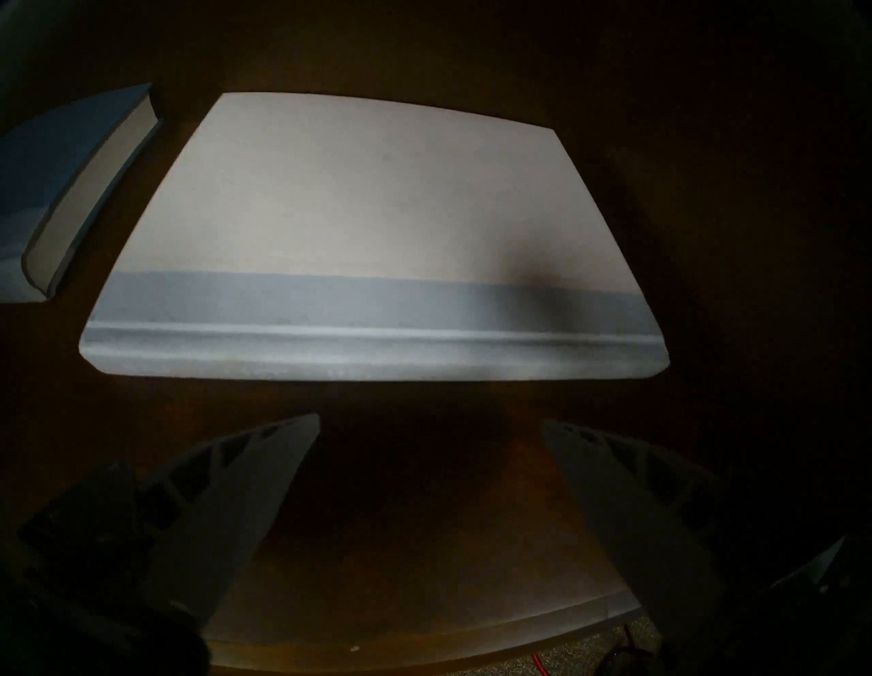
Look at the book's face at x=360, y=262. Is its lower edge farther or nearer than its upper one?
nearer
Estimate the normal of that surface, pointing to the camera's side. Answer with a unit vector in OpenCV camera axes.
x=0.19, y=-0.49, z=-0.85
